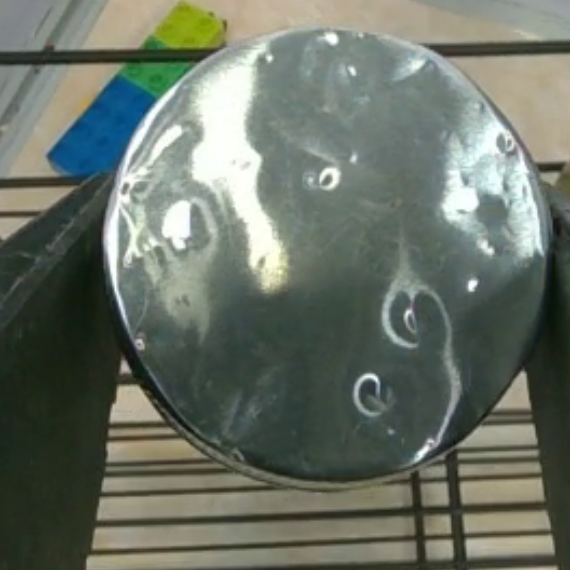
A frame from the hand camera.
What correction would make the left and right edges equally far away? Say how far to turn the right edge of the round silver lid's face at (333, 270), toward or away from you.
turn it toward me by 3°
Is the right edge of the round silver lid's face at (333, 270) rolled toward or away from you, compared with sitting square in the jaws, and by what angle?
away from me by 2°
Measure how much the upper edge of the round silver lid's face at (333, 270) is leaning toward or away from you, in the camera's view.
away from me by 9°
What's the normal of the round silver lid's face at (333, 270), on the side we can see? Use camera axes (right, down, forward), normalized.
x=0.01, y=-0.13, z=-0.99
